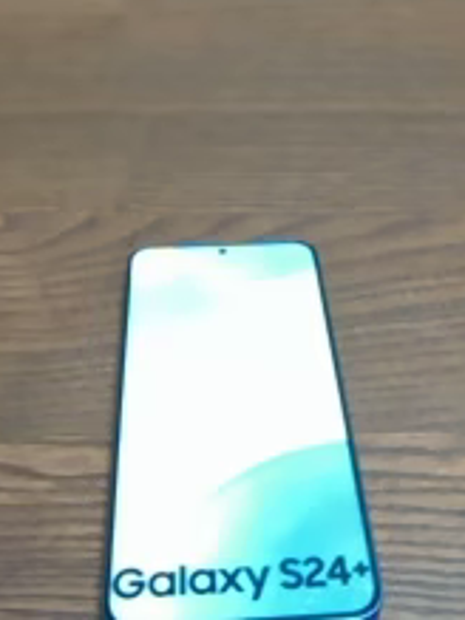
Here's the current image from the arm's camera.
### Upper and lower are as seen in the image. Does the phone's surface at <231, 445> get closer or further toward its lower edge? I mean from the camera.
Closer.

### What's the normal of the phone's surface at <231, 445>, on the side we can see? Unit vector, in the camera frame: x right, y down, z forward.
x=-0.01, y=-0.74, z=-0.68

